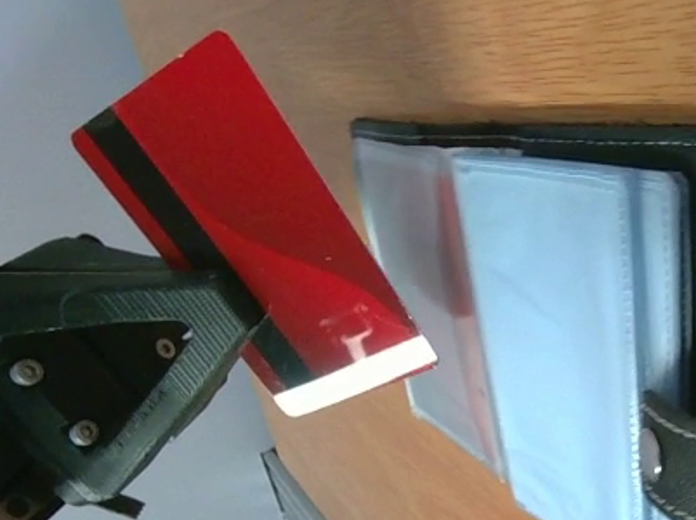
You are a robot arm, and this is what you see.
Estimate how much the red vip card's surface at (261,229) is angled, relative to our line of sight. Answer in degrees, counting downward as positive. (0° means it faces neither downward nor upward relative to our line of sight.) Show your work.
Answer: Normal (right, down, forward): [-0.40, 0.39, -0.83]
Result: 24
